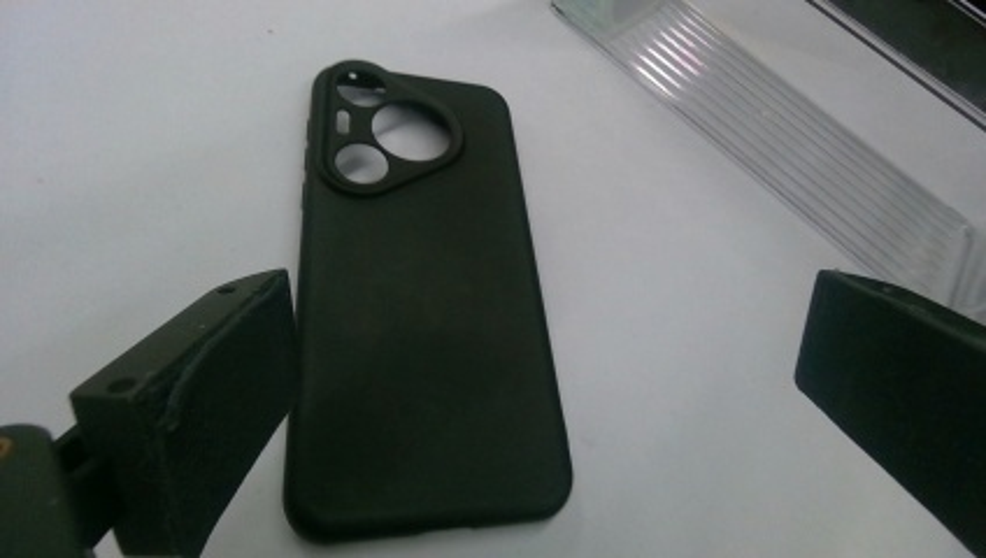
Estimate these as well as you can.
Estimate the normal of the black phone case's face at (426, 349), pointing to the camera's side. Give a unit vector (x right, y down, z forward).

[0.27, -0.46, -0.85]

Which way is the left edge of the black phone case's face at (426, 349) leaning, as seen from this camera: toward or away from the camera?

Toward

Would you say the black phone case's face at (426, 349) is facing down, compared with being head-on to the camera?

No

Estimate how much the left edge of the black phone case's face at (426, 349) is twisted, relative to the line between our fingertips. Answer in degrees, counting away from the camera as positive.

-16

